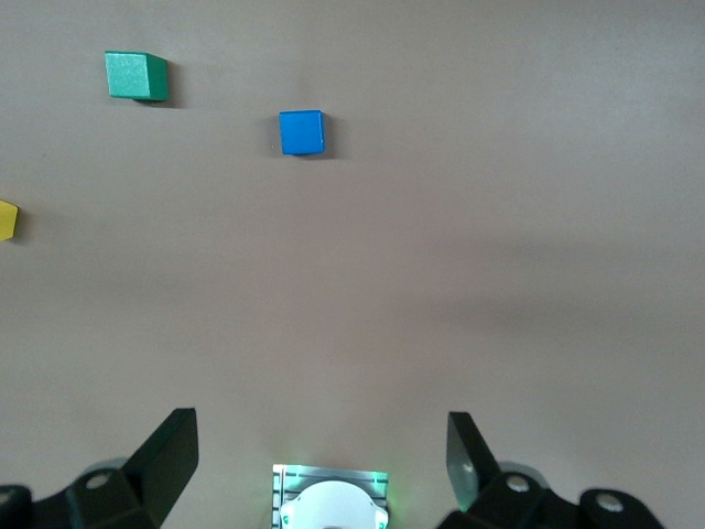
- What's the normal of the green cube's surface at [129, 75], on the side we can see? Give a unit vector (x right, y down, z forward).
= x=0.00, y=0.32, z=-0.95
